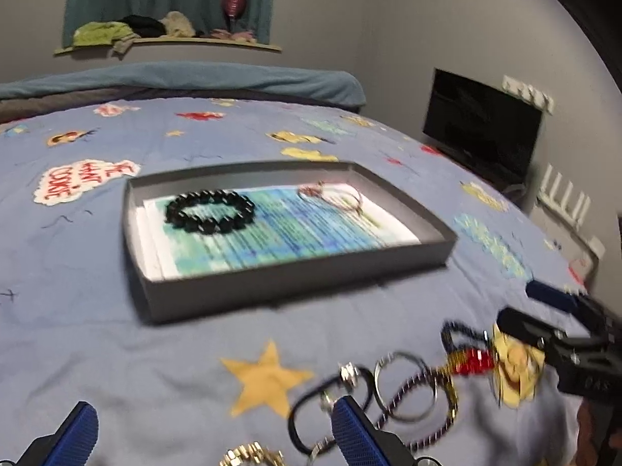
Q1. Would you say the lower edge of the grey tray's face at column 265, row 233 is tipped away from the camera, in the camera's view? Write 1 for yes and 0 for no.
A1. 0

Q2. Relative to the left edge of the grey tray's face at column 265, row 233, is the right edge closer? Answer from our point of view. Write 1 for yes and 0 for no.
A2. 0

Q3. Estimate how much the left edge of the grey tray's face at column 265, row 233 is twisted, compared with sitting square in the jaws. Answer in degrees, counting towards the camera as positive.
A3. 0

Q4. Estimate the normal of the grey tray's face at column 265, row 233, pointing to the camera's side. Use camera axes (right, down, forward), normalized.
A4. (0.20, -0.85, -0.50)

